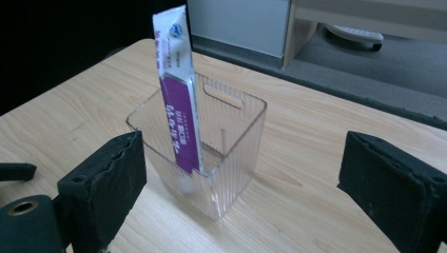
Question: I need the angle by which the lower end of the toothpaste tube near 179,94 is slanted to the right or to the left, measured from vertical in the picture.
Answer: To the right by 8 degrees

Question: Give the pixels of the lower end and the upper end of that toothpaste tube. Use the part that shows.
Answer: 190,173 and 167,6

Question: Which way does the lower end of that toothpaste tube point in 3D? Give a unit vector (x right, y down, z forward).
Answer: (0.10, 0.97, 0.22)

